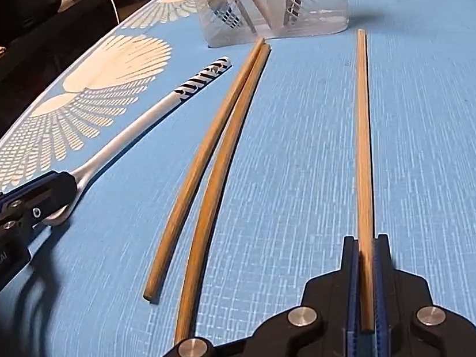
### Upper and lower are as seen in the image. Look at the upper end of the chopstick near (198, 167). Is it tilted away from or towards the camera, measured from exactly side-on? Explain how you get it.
Ends: upper (263, 40); lower (148, 300)
Axis, lower to upper (right, down, forward): x=0.24, y=-0.71, z=0.67
Result: Away from the camera

